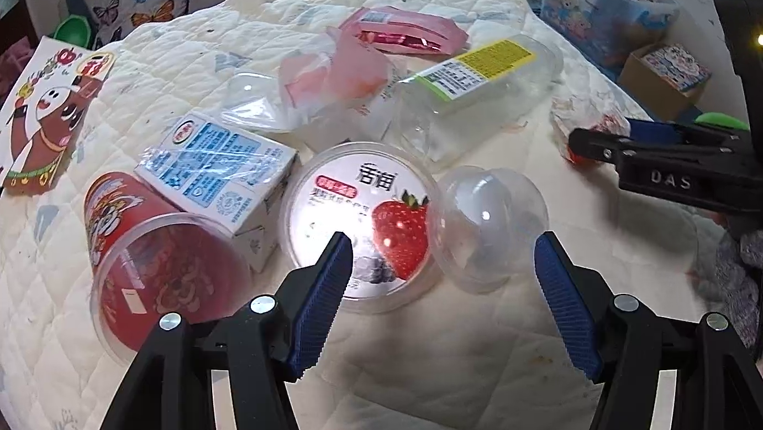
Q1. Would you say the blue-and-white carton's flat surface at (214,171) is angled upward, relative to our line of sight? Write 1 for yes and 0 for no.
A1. 1

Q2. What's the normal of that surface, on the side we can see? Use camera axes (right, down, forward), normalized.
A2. (-0.06, -0.54, -0.84)

